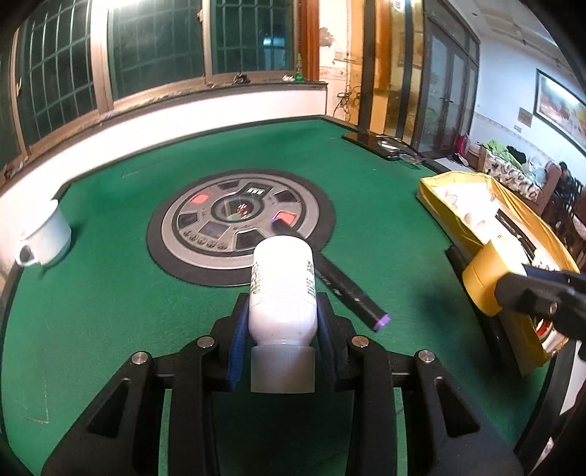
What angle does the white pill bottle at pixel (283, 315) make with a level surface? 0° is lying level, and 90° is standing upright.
13°.

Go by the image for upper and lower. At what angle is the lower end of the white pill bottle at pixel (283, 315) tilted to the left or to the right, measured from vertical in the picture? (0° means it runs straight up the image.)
Left by 2°.

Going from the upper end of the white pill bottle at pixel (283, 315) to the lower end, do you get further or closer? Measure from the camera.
Closer.

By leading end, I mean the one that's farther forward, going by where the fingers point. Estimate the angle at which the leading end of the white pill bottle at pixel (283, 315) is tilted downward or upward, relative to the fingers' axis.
Up by 41°.

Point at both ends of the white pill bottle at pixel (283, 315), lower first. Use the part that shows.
(280, 393) and (286, 235)

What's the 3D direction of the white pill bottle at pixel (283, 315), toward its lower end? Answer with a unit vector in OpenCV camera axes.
x=-0.01, y=0.82, z=-0.57

